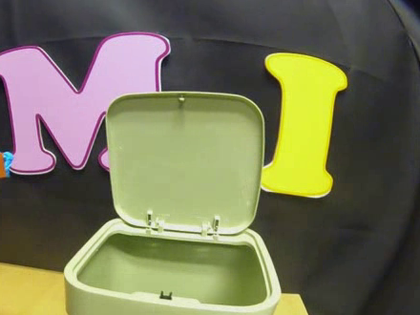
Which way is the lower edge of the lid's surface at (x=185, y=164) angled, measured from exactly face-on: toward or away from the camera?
away

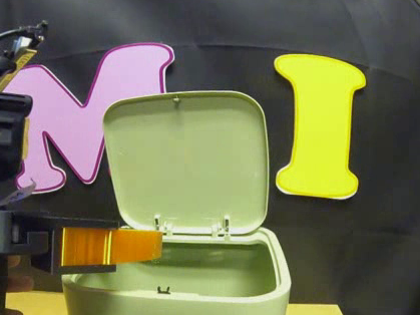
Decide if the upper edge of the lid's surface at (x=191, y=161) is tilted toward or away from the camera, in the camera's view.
toward

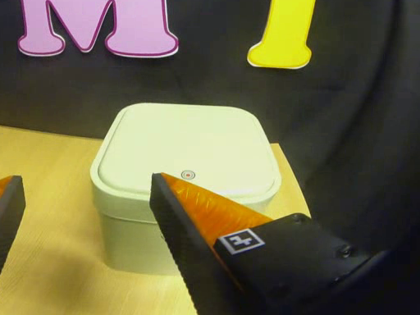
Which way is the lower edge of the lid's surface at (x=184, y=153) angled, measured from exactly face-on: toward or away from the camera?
toward

